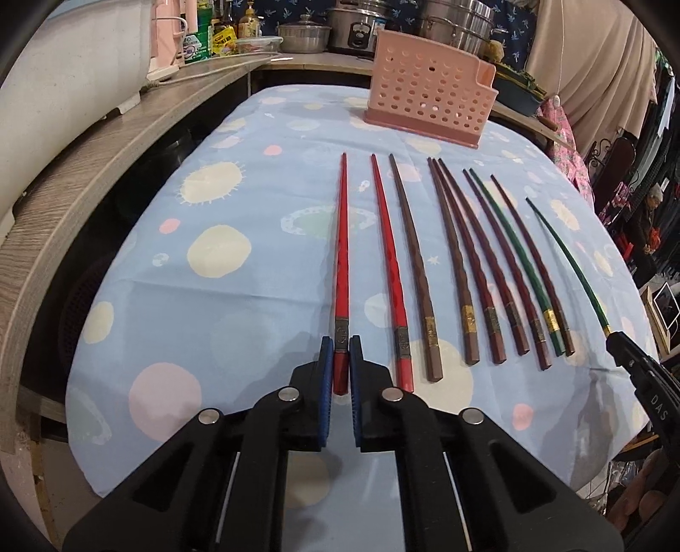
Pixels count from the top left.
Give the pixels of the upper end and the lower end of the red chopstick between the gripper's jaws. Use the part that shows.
(343, 153) and (340, 395)
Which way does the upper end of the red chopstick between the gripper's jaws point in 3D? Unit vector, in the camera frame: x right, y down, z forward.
(0.02, -0.78, 0.63)
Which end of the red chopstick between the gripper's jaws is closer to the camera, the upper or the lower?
Lower.
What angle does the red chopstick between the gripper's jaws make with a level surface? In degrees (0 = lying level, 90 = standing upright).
4 degrees.
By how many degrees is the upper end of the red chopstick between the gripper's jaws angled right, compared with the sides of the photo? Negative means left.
1
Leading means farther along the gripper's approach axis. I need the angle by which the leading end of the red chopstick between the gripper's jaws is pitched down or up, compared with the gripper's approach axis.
Up by 35 degrees.
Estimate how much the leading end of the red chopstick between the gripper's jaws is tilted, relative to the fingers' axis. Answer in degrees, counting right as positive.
1
